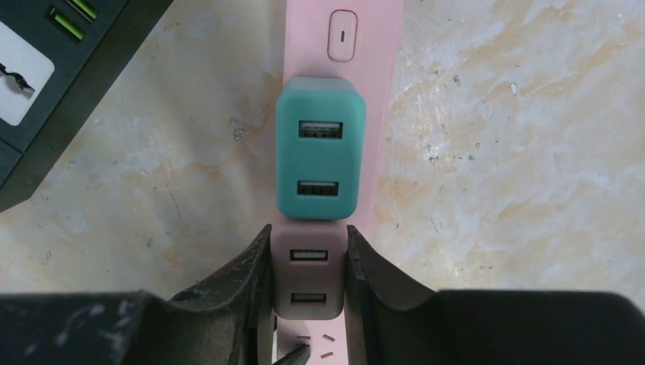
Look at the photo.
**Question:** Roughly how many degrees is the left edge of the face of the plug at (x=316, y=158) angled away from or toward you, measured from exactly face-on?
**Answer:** toward by 1 deg

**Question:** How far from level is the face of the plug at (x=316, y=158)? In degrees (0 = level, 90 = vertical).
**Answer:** 0 deg

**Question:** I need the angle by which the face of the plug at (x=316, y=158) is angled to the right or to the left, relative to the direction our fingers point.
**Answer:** right by 1 deg

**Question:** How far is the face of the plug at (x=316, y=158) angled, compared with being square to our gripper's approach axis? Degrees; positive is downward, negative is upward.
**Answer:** -27

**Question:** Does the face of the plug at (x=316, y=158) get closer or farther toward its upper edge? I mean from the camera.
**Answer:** closer

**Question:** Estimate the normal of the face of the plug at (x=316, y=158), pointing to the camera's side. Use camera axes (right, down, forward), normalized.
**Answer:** (0.03, 0.38, -0.93)

